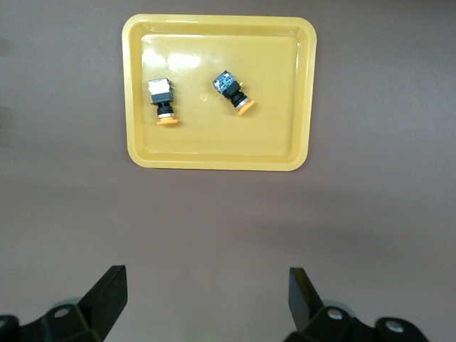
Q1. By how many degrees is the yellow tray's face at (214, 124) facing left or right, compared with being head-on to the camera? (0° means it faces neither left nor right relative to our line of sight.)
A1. Left by 4°.

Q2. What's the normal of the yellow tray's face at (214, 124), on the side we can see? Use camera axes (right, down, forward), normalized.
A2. x=-0.01, y=0.21, z=-0.98

